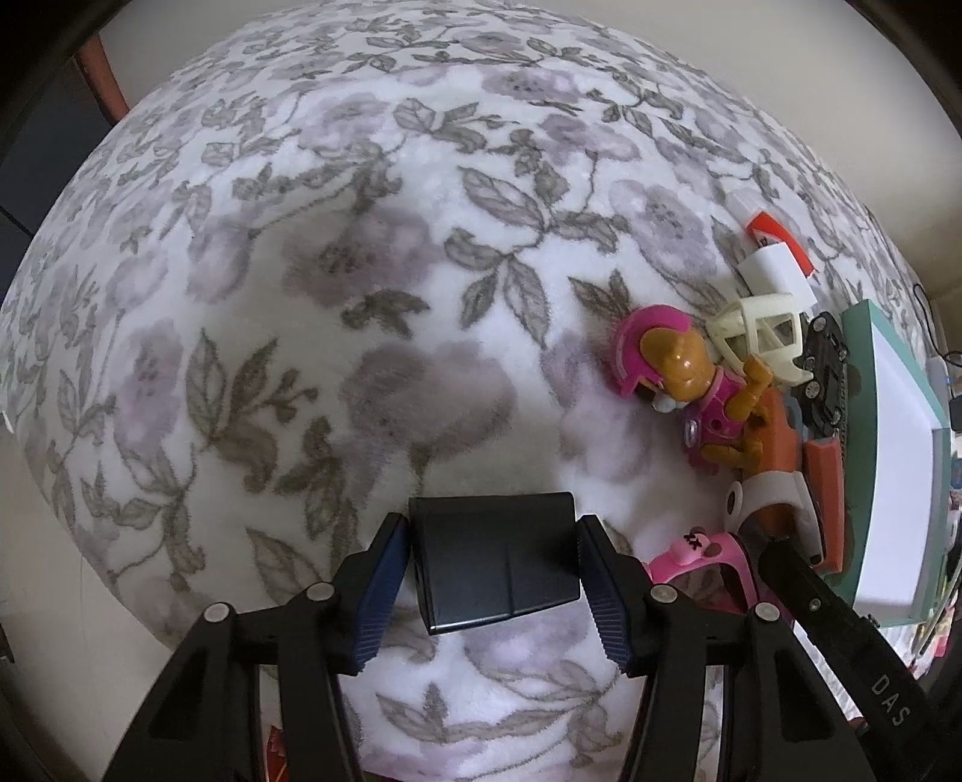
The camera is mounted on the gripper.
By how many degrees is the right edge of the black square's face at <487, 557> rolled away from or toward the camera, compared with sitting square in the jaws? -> away by 11°
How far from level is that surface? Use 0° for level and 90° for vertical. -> 9°
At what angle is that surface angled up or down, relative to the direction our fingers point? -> up by 30°
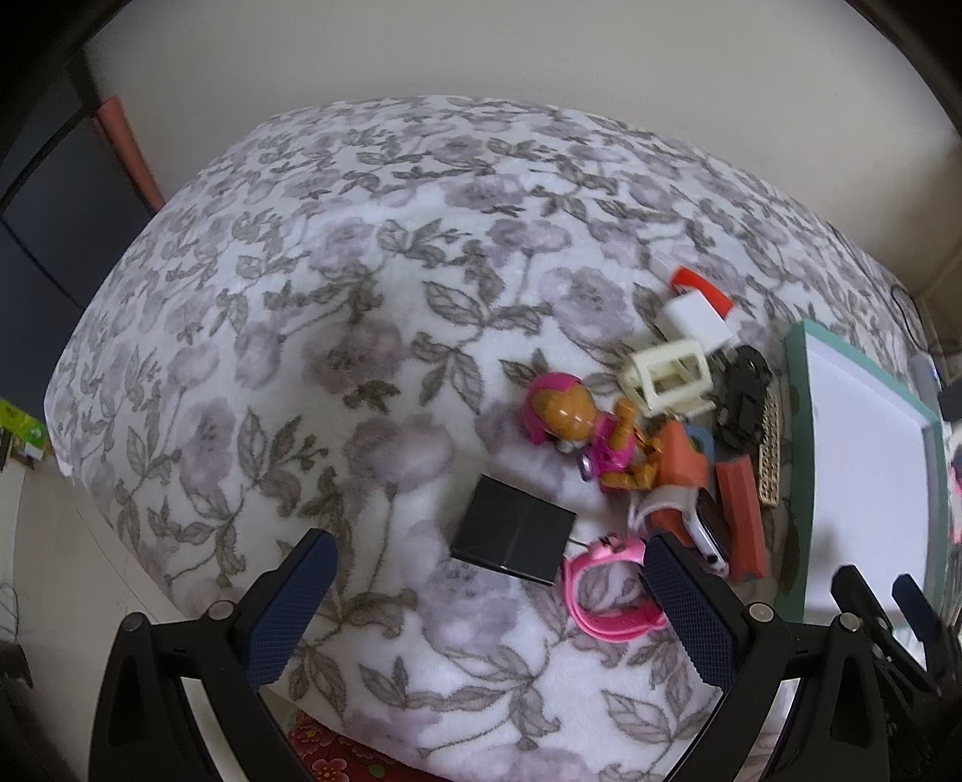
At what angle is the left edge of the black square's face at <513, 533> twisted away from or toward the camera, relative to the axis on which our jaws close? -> toward by 1°
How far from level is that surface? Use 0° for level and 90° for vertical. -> 3°
